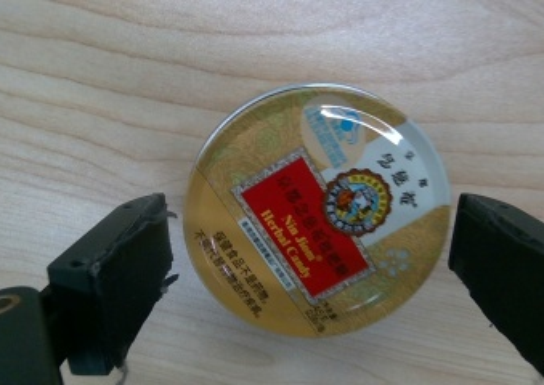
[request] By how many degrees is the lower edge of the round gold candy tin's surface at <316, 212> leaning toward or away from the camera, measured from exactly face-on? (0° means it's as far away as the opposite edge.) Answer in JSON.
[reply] {"direction": "away", "degrees": 21}
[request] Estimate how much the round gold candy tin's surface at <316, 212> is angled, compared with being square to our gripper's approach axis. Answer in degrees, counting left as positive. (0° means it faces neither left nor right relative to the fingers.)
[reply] -2
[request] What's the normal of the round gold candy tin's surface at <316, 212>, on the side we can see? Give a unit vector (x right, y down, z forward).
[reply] x=0.02, y=0.31, z=-0.95
